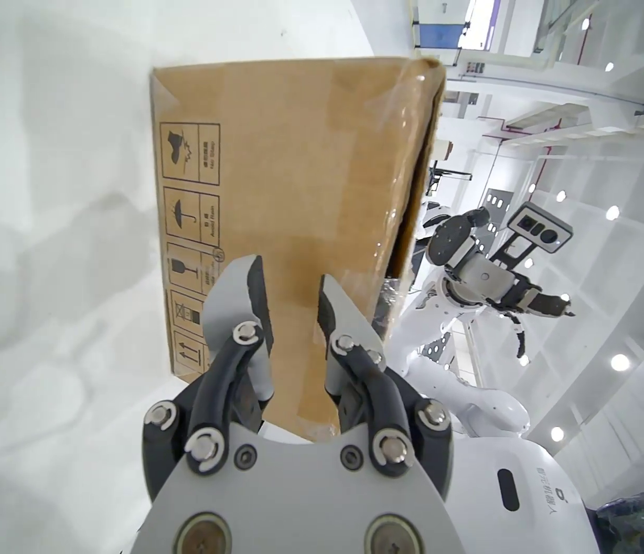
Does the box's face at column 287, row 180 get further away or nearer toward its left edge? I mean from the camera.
further away
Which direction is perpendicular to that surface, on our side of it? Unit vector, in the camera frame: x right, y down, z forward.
(-0.27, 0.30, -0.91)
